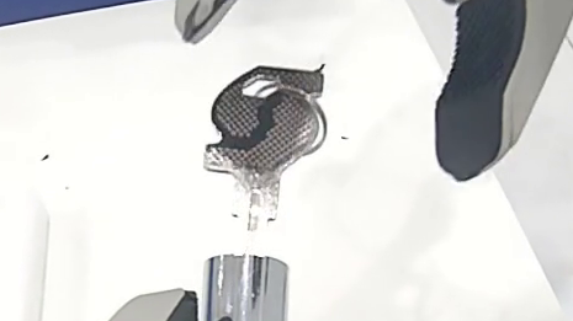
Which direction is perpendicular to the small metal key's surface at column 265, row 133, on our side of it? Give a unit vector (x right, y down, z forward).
x=0.04, y=-0.35, z=-0.94

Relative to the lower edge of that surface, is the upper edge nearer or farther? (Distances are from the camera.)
Farther.

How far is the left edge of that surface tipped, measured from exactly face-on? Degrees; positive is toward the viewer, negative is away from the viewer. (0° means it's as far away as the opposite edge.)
0

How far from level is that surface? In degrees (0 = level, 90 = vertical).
24°.

